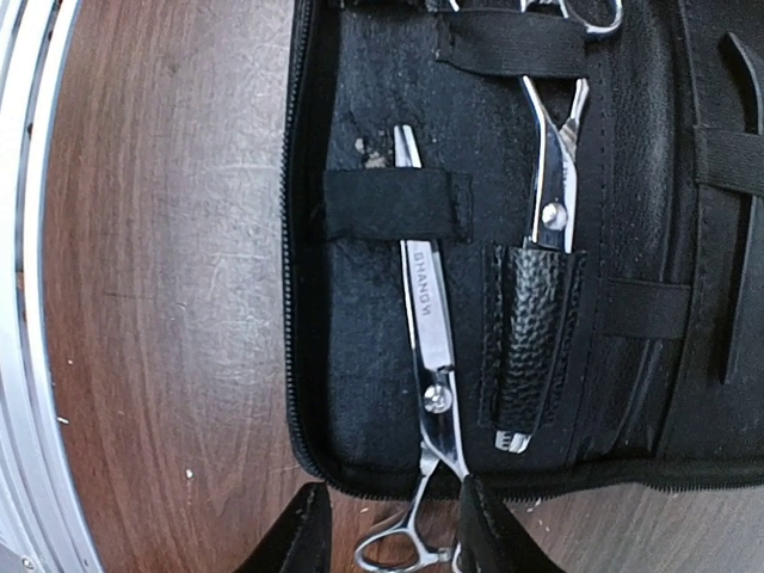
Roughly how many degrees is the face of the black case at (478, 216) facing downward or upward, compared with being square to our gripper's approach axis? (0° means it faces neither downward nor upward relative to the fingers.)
13 degrees up
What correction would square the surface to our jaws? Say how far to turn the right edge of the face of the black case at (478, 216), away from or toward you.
turn it 3 degrees away from me
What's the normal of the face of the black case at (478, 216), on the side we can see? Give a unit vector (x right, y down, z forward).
(-0.07, 0.19, -0.98)
